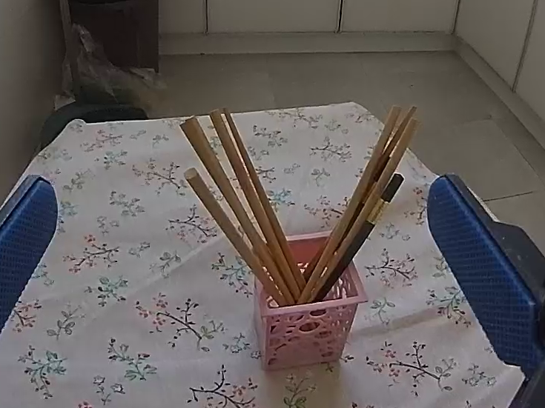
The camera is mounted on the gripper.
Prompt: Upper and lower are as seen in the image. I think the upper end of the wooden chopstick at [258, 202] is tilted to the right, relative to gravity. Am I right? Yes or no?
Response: no

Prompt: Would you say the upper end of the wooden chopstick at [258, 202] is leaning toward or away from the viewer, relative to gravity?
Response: away

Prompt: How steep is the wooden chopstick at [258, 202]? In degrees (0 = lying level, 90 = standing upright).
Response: 52°

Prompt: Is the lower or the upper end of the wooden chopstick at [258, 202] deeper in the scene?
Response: lower

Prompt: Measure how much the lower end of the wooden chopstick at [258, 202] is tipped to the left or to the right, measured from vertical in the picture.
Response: 24° right

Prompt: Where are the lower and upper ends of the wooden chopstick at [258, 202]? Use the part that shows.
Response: [301, 294] and [217, 109]

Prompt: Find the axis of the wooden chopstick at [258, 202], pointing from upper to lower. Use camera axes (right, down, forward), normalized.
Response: (0.39, 0.88, 0.26)

